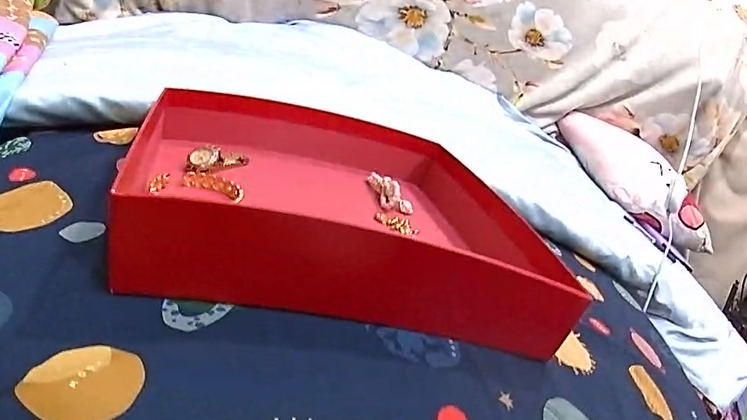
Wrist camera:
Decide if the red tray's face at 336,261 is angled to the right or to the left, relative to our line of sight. right
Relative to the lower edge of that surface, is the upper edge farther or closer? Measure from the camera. closer
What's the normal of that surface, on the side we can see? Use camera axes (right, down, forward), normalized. x=0.23, y=0.47, z=-0.85
